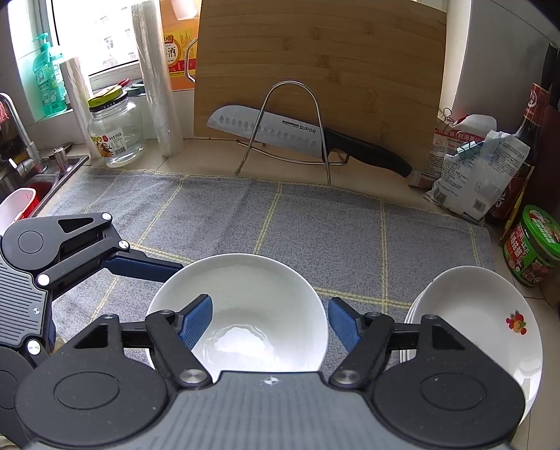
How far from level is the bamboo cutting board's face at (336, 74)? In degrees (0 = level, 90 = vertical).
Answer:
71 degrees
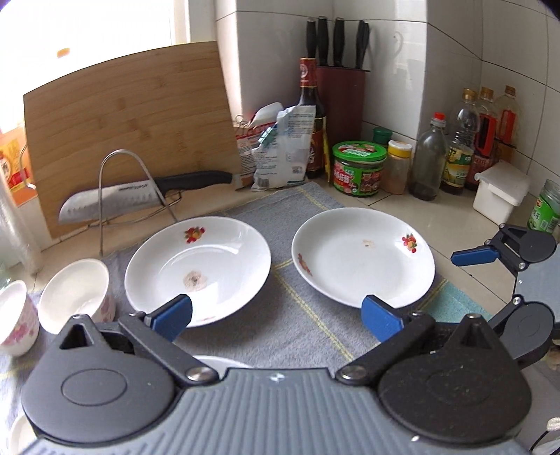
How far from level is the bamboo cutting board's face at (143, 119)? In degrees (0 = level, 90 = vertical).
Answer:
71 degrees
